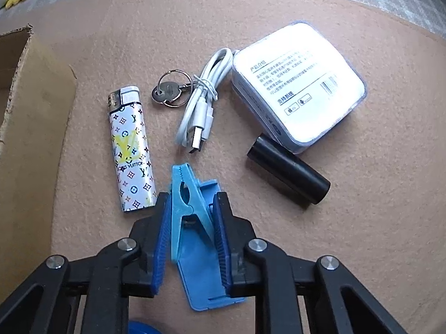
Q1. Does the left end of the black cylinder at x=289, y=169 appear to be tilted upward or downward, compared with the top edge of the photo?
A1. up

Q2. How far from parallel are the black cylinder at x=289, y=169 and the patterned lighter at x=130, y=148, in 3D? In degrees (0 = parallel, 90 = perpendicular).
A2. 40 degrees

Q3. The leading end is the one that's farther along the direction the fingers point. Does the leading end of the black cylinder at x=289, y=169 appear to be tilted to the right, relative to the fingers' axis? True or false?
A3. false

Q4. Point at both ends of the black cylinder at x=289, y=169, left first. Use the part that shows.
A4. x=253, y=143 and x=325, y=195

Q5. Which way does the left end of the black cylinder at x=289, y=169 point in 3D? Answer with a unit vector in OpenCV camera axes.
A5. x=-0.81, y=-0.59, z=0.09

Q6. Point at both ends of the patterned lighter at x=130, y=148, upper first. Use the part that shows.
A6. x=122, y=86 and x=140, y=209

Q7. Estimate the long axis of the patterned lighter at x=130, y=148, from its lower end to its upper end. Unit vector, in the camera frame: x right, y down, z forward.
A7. x=-0.24, y=-0.96, z=0.15

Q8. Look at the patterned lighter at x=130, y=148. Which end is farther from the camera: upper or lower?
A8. upper

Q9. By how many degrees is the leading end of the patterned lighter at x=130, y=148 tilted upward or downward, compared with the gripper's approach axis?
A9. 58 degrees up

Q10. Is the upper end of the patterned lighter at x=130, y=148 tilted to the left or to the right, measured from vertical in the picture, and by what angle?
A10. 8 degrees left

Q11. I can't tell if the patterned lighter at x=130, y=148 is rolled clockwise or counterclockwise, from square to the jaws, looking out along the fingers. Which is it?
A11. CCW

